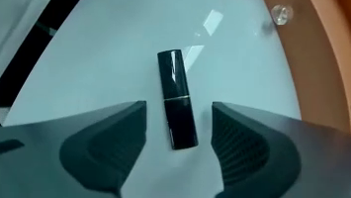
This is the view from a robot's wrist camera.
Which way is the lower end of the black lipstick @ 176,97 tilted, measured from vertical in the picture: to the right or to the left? right
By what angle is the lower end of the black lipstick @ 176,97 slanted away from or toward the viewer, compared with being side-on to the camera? away by 6°
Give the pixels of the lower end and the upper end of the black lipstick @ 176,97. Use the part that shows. 184,148 and 169,50
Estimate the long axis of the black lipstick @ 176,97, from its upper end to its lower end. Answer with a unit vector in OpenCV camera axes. (0.15, 0.98, 0.11)
